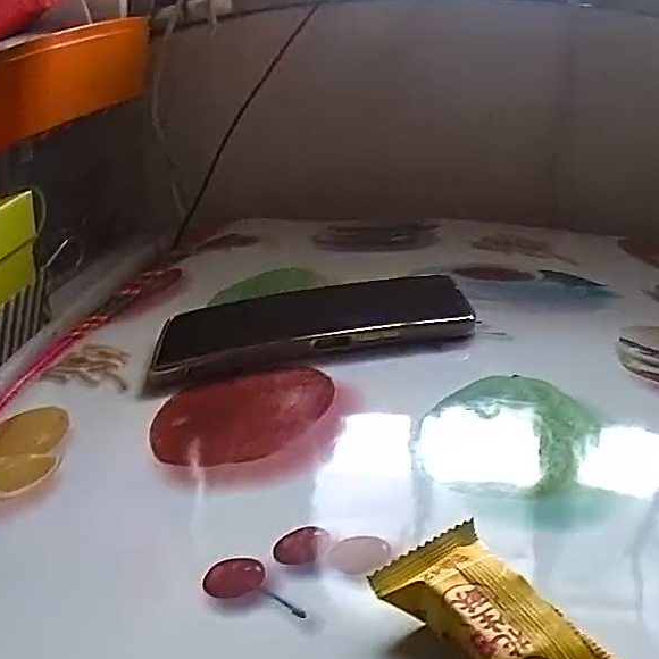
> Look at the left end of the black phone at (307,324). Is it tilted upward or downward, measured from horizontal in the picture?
downward
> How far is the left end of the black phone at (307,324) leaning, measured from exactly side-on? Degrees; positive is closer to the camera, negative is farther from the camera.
2
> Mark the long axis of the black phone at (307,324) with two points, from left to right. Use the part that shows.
(144,362) and (475,303)
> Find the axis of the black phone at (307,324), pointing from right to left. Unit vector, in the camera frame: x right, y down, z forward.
[-0.99, 0.12, -0.07]
